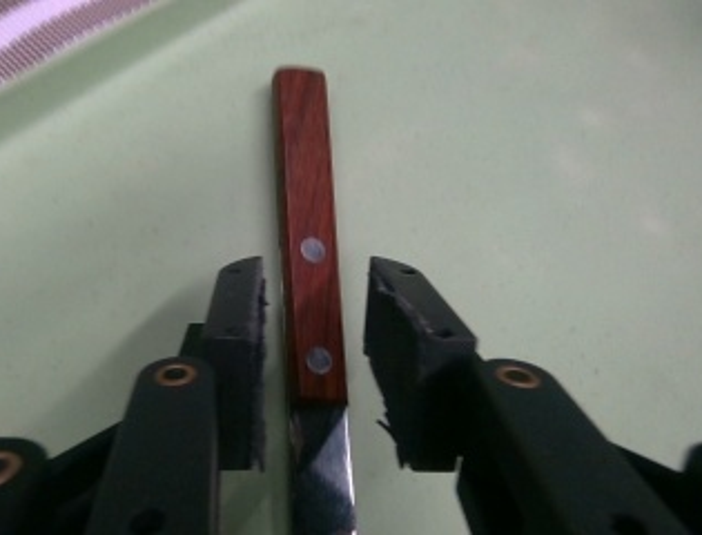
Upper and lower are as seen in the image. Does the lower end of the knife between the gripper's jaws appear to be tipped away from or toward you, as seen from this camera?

Toward

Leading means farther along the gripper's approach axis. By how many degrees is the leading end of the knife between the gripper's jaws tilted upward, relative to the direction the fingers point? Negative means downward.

49

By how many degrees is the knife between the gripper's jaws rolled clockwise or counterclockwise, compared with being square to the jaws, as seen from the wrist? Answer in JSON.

{"direction": "CCW", "degrees": 2}

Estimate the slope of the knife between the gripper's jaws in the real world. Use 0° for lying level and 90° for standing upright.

2°

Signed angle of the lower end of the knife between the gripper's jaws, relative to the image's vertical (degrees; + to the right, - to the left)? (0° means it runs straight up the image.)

3

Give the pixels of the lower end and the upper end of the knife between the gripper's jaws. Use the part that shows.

(326, 534) and (300, 66)

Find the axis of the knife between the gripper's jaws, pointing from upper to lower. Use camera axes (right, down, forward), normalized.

[0.08, 0.92, -0.38]

